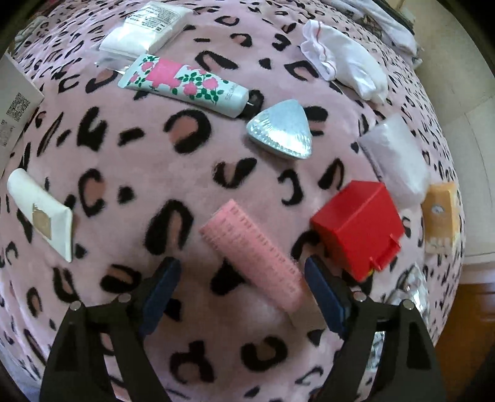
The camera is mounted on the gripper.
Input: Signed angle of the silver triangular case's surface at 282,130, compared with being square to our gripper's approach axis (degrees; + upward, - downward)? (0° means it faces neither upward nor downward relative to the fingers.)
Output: 16
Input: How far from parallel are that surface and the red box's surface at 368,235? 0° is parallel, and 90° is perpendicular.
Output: 6 deg
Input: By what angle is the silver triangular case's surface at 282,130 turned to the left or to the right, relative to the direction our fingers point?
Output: 0 deg
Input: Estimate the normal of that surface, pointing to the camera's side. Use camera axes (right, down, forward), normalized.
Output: [0.03, -0.05, -1.00]
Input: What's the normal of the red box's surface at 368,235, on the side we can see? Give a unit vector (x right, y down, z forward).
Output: [0.04, 0.06, -1.00]
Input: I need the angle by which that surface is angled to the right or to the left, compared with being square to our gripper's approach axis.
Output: 0 deg
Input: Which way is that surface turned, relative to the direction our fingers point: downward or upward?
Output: up
